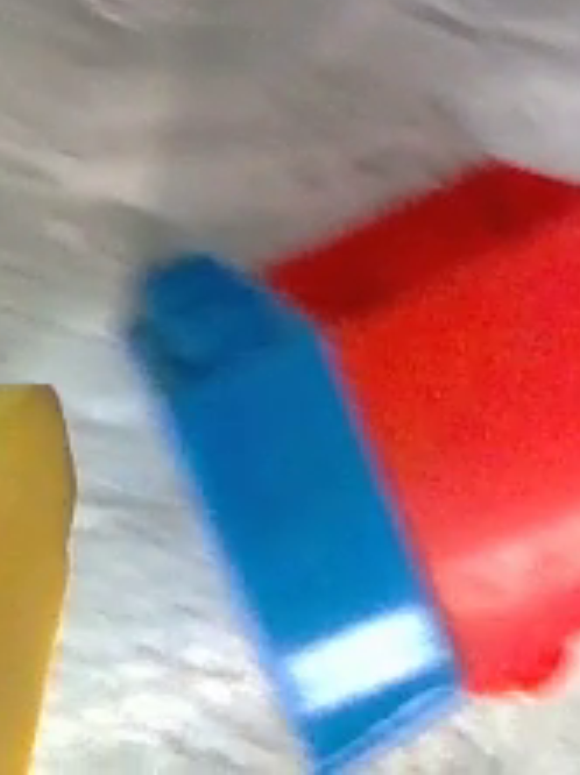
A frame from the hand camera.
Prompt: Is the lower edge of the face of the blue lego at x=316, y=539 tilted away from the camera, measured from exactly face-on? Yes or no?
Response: Yes.

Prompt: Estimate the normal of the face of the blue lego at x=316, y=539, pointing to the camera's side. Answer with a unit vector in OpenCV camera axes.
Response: [0.22, 0.26, -0.94]

